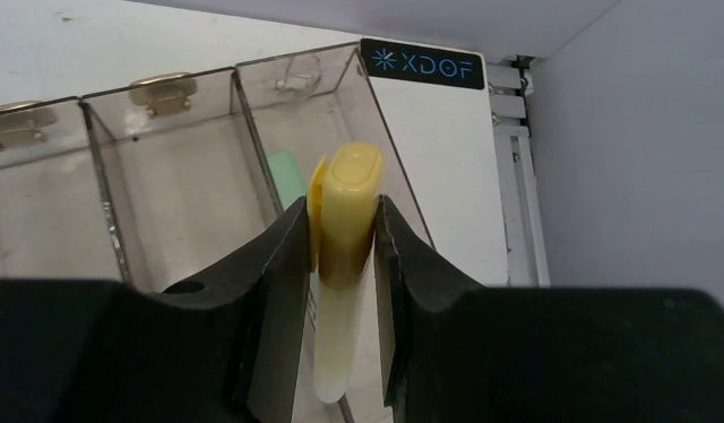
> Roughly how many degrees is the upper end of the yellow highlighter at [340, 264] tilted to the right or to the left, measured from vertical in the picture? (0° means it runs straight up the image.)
right by 3°
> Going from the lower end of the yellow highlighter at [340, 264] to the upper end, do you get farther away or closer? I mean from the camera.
closer
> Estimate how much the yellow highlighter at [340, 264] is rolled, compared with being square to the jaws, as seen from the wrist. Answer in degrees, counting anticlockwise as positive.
-4
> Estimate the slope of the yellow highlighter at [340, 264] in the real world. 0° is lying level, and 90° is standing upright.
53°
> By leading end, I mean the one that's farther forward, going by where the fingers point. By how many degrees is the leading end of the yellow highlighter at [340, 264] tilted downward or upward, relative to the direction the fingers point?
up by 74°
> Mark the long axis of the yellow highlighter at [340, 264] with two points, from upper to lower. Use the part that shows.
[347, 141] and [333, 402]
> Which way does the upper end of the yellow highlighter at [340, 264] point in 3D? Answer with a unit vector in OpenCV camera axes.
x=0.07, y=-0.75, z=-0.66
